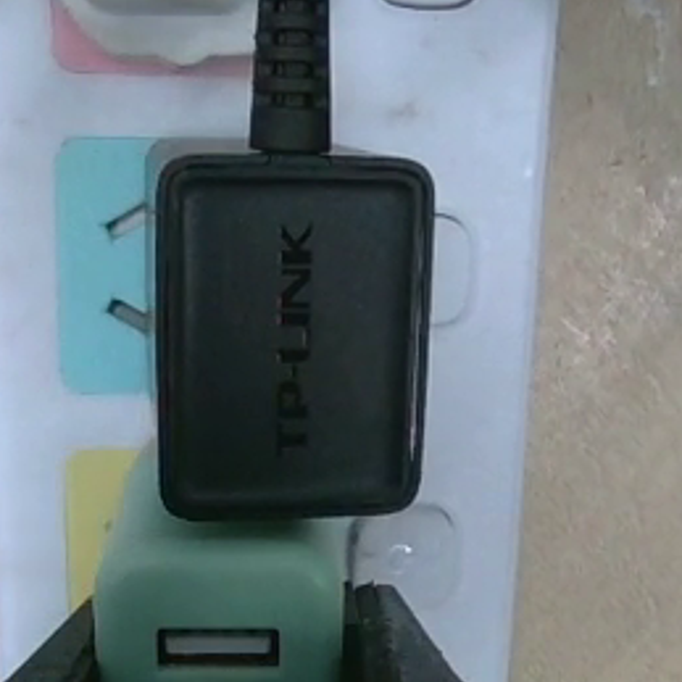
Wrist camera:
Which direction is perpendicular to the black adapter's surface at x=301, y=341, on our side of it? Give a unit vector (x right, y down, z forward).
x=0.15, y=0.15, z=-0.98
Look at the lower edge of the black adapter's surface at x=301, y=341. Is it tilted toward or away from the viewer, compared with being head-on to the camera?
Away.
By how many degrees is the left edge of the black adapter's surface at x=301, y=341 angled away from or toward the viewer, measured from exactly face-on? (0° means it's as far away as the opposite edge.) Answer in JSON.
{"direction": "toward", "degrees": 7}
